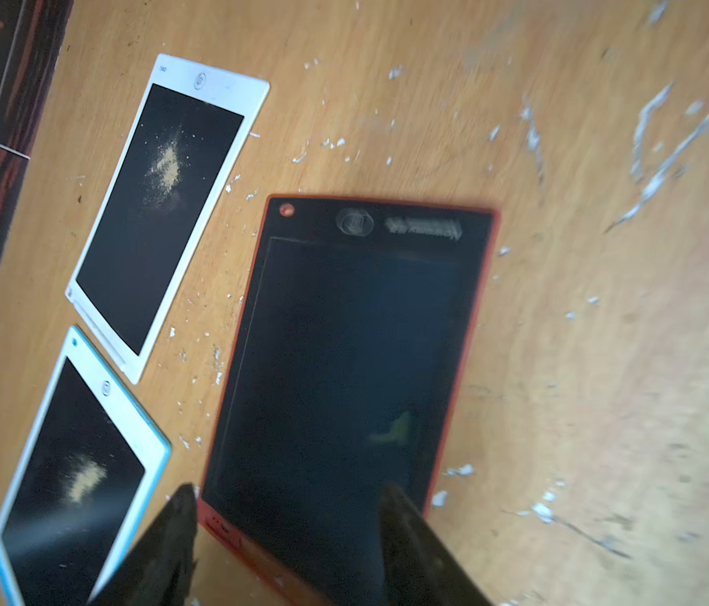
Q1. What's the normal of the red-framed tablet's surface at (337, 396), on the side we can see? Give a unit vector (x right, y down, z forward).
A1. x=-0.31, y=-0.11, z=-0.94

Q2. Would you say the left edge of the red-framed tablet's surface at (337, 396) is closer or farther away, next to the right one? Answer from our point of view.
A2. farther away

